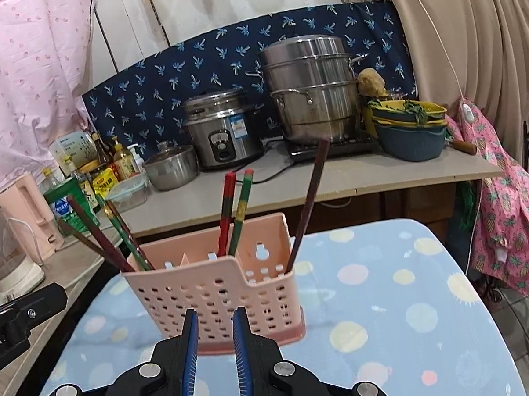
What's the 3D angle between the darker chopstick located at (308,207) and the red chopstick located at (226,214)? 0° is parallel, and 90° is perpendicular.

2°

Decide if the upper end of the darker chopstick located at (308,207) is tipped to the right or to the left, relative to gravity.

Right

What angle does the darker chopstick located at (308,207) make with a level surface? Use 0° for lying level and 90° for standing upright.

67°

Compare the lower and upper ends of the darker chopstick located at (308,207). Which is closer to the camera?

Upper

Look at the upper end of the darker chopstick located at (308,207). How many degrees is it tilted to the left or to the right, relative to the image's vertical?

16° right

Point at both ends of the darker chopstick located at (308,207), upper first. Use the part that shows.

(325,139) and (287,274)

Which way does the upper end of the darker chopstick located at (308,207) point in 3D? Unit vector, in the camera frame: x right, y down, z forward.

(0.16, -0.87, -0.47)

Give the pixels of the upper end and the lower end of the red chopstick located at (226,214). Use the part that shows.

(230,171) and (221,257)

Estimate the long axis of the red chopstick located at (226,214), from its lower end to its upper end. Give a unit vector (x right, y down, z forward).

(0.17, -0.88, -0.44)

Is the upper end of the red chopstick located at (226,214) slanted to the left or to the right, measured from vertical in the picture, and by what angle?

6° right

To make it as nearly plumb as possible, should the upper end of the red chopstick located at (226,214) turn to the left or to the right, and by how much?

Turn it 22° left

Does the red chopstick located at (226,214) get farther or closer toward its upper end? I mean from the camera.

Closer

